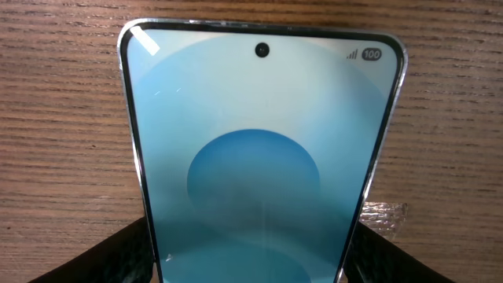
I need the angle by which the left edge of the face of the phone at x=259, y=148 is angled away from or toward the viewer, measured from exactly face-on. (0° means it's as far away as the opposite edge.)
2° toward.

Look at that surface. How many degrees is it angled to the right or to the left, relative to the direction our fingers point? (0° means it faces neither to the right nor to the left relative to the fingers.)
1° right.

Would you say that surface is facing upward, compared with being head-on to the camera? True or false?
False.

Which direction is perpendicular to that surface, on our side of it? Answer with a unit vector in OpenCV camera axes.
(0.01, 0.39, -0.92)

